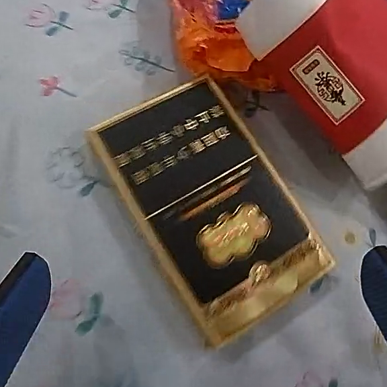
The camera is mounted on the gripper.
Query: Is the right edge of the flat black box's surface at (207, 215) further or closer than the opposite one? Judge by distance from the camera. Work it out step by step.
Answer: Normal (right, down, forward): [0.12, -0.26, -0.96]
Result: Further.
